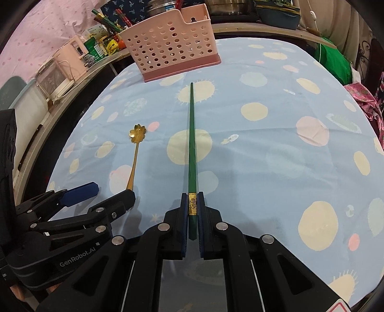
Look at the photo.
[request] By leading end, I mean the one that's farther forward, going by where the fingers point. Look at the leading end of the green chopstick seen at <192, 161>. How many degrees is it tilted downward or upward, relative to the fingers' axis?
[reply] 38° up
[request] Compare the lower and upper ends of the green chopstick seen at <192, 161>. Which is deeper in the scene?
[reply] upper
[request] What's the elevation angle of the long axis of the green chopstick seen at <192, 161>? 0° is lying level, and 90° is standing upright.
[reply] 5°
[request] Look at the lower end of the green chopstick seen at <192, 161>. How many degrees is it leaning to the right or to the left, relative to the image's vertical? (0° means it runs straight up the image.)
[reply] 1° right
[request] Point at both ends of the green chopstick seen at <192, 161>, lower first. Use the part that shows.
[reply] <193, 240> and <191, 82>
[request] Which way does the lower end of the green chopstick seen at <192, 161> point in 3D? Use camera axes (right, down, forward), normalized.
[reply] (0.01, 0.78, -0.63)
